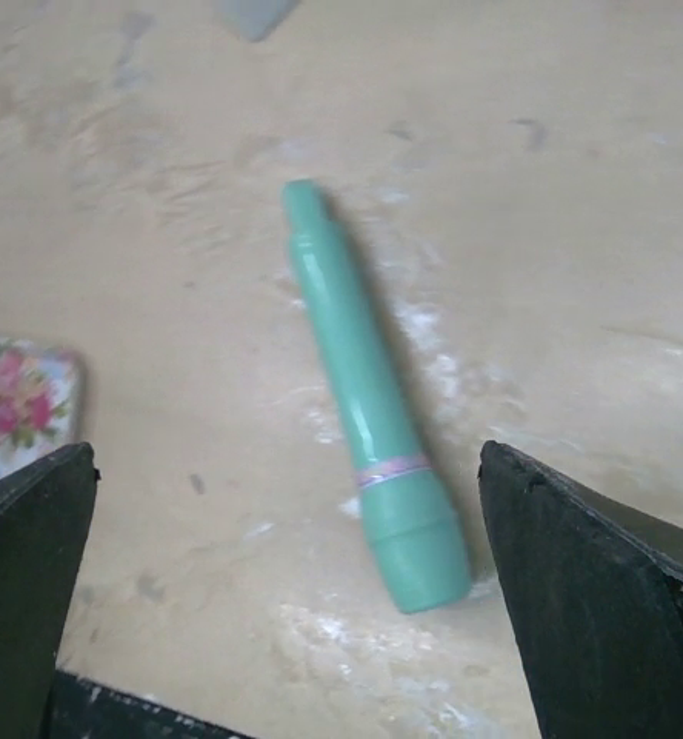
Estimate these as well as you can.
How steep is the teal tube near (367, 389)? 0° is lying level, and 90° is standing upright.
4°
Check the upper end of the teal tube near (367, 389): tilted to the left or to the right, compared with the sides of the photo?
Left
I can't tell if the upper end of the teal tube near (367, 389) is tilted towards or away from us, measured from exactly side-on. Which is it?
Away
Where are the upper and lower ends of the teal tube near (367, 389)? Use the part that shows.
(298, 179) and (437, 606)
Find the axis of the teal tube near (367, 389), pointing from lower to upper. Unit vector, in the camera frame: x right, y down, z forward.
(-0.29, -0.91, 0.30)
